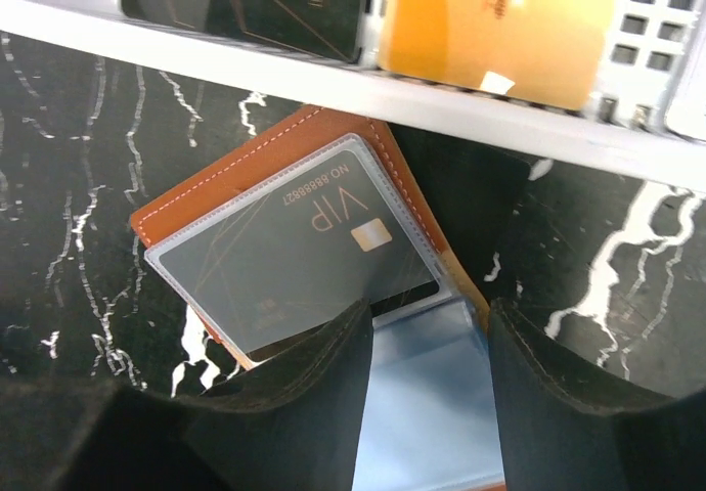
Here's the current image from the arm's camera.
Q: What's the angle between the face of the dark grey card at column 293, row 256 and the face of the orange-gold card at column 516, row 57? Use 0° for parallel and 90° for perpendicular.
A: 11 degrees
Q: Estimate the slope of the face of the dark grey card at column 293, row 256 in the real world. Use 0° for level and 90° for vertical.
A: 8 degrees
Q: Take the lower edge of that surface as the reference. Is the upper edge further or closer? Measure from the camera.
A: closer
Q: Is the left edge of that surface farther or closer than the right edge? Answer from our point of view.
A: farther
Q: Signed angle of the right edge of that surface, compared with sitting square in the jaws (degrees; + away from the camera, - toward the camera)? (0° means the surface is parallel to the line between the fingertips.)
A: -7
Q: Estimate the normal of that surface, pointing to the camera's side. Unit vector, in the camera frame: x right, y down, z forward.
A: [-0.27, 0.38, -0.89]
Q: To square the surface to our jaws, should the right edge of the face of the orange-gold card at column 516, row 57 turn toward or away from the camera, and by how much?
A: turn it away from the camera by 14 degrees
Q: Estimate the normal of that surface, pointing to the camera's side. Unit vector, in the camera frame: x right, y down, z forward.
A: [-0.39, 0.24, -0.89]
